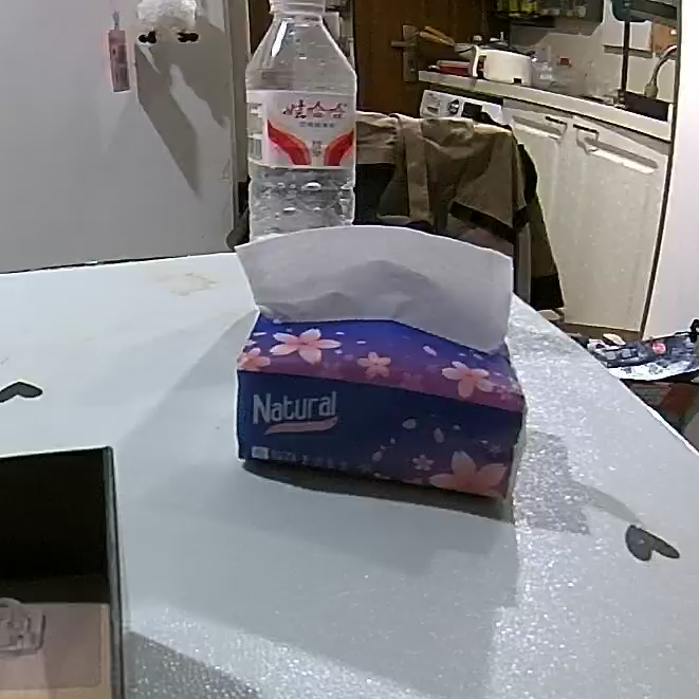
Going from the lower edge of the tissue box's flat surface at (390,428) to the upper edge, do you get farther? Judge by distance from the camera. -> nope
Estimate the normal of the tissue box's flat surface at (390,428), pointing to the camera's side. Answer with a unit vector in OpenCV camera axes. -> [-0.09, 0.34, -0.94]
